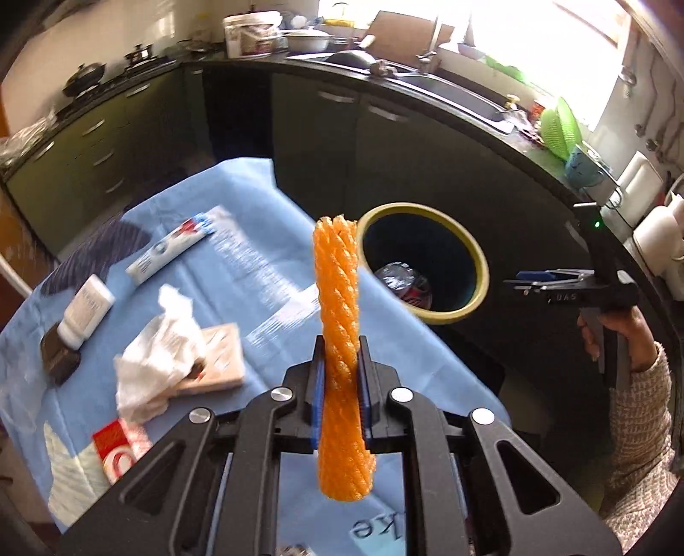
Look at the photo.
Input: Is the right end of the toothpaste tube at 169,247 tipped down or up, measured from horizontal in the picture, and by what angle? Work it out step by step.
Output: Ends: right 211,218; left 130,279
Result: 37 degrees up
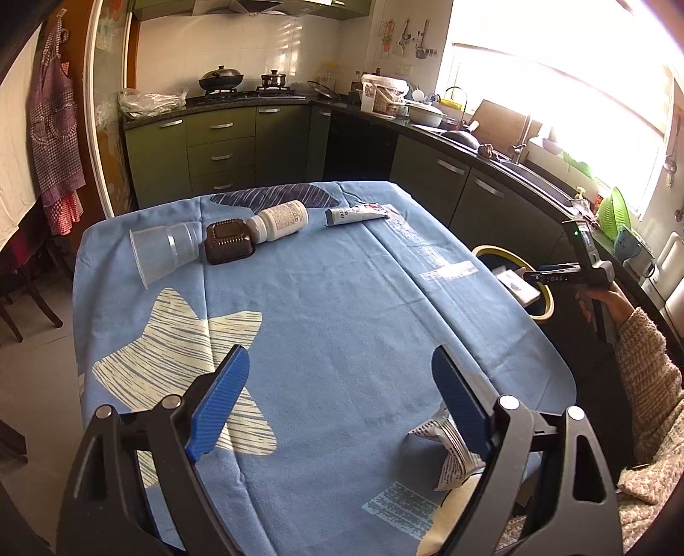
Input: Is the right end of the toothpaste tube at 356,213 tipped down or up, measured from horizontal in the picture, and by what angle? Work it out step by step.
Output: Ends: right 388,209; left 325,219
Result: 9 degrees up
